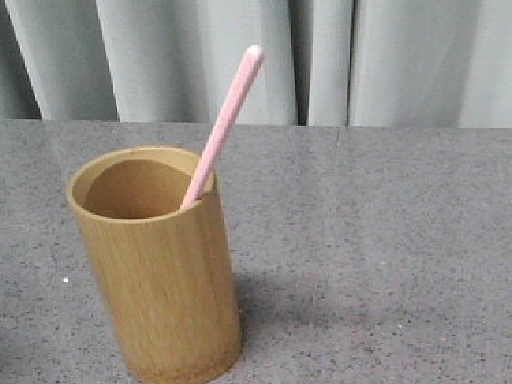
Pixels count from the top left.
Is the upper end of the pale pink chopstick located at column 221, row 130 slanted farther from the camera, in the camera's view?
No
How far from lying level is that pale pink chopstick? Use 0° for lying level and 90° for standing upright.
60 degrees
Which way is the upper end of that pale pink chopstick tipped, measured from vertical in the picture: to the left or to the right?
To the right
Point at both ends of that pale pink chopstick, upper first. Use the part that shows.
column 259, row 46 and column 185, row 210
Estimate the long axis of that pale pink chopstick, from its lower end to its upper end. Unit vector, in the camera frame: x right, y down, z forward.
(0.37, -0.66, -0.66)
